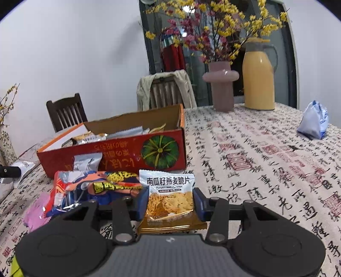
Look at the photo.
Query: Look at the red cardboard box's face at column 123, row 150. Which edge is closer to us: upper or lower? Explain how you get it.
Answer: Normal (right, down, forward): (-0.05, 0.41, -0.91)
Result: Upper.
